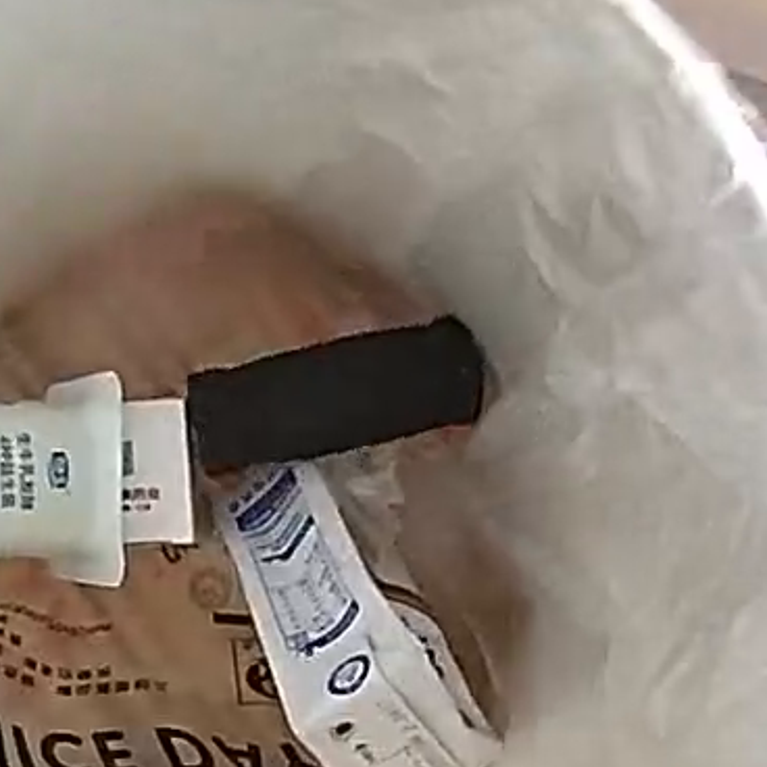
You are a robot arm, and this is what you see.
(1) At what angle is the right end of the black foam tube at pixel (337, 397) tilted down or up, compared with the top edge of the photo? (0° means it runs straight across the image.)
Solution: 13° up
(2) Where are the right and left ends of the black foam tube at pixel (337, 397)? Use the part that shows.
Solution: (488, 364) and (186, 432)
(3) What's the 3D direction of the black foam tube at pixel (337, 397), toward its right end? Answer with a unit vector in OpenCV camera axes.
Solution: x=0.97, y=-0.22, z=0.03
